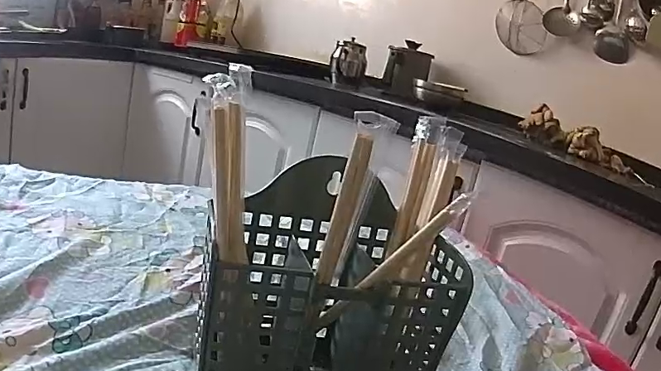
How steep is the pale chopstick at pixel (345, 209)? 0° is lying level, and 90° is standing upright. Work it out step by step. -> Ends: lower (321, 284); upper (367, 133)
Axis, upper to lower (right, down, forward): (-0.21, 0.78, 0.59)
Up: (0.22, -0.94, -0.24)
Result: 68°.
